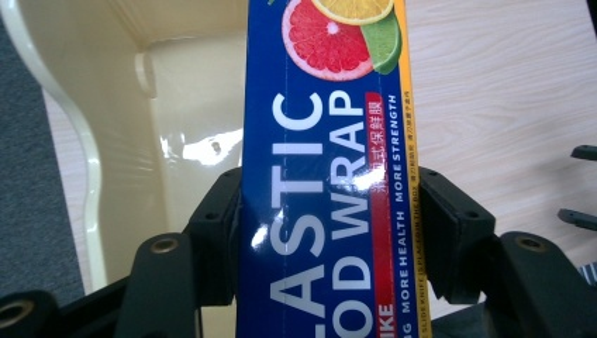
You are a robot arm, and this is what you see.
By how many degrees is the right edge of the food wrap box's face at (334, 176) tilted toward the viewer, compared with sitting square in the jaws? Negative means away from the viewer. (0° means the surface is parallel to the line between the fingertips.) -1
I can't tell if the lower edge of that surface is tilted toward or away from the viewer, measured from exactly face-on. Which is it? toward
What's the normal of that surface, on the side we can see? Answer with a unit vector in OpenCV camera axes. (0.02, -0.20, -0.98)
